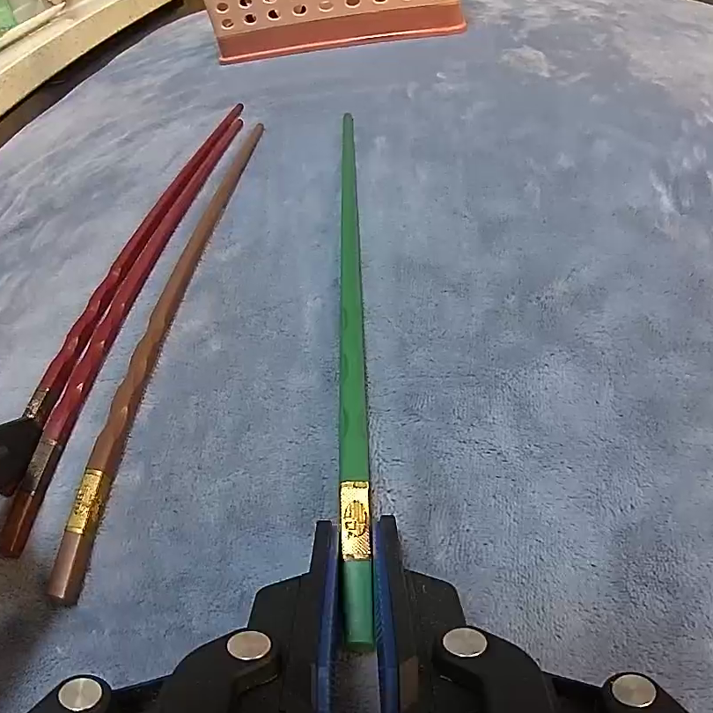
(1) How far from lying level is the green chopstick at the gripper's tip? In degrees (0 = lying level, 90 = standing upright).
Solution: 1 degree
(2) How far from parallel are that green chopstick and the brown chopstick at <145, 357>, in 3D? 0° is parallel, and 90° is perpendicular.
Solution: 8 degrees
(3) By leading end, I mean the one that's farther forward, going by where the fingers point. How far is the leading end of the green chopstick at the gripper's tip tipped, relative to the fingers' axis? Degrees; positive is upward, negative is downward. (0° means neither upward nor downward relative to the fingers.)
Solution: 40
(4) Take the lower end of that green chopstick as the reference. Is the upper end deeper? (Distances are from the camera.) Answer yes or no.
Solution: yes
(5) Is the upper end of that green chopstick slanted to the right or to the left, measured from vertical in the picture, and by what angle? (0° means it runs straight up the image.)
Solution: 1 degree to the left
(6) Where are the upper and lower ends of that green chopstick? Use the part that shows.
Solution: <348, 113> and <357, 650>
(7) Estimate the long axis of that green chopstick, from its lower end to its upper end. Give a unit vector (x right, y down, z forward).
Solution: (-0.02, -0.76, 0.65)
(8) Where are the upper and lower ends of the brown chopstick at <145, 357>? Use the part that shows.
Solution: <261, 124> and <59, 603>
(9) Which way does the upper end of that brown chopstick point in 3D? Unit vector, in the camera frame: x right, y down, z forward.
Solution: (0.11, -0.77, 0.63)
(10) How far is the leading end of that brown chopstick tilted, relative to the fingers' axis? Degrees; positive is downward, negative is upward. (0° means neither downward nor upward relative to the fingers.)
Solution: -41
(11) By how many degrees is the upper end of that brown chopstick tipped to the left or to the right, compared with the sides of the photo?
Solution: 23 degrees to the right
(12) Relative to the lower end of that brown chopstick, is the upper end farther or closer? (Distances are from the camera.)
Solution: farther
